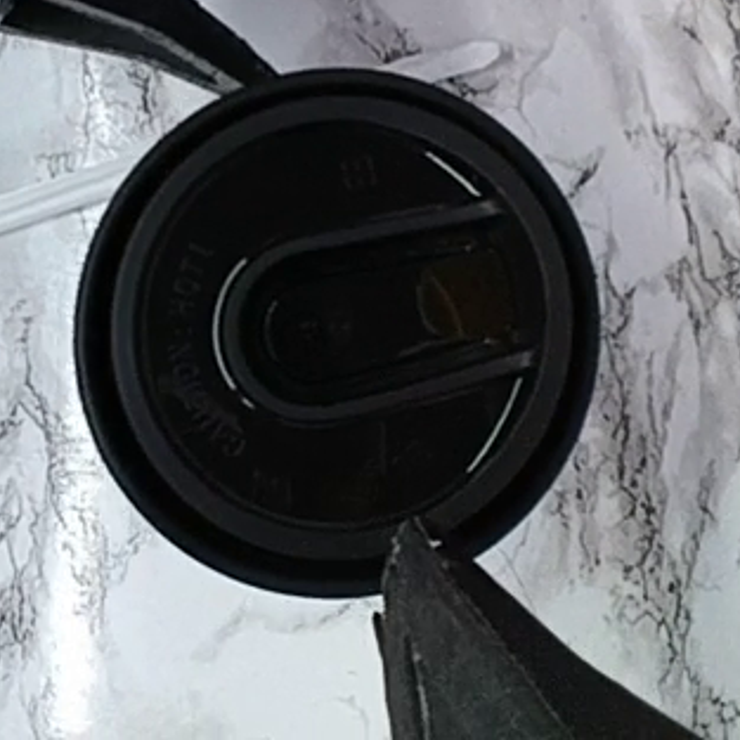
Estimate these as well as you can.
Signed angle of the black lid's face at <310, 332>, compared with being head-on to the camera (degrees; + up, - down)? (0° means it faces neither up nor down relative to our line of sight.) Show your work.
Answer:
Normal (right, down, forward): x=0.18, y=-0.06, z=-0.98
Result: 6
